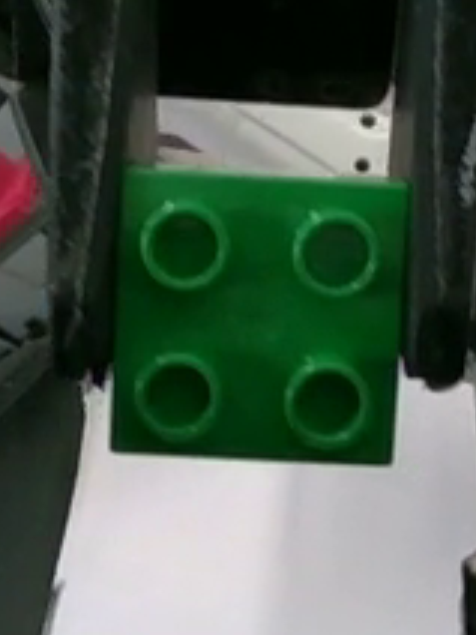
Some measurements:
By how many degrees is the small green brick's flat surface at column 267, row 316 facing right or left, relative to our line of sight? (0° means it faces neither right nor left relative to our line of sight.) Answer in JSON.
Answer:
{"direction": "left", "degrees": 3}
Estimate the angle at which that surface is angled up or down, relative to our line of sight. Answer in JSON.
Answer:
{"direction": "down", "degrees": 7}
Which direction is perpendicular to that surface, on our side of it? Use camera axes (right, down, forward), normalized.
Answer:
(-0.09, 0.13, -0.99)
